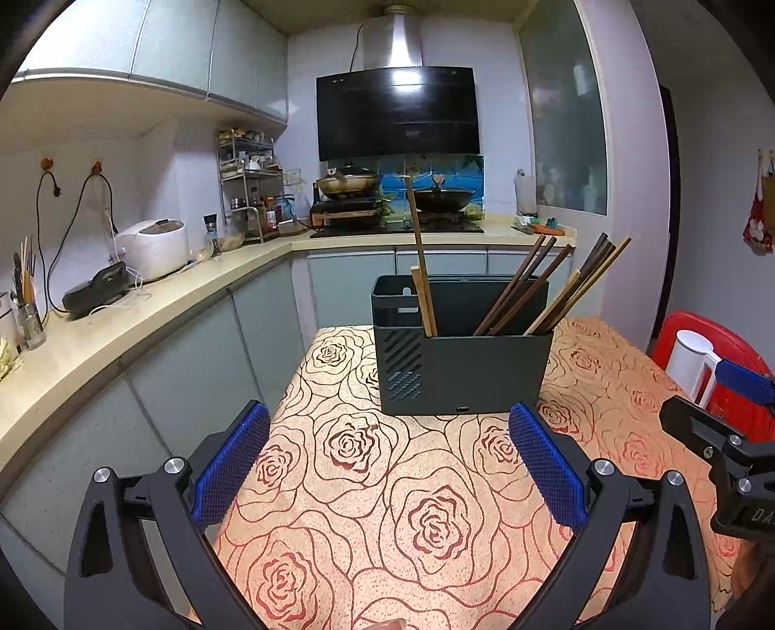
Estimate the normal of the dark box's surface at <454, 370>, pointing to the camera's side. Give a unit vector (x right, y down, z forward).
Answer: (-0.11, 0.41, -0.90)
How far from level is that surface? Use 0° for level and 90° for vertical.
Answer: 89 deg
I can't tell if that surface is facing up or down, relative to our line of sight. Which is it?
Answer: down
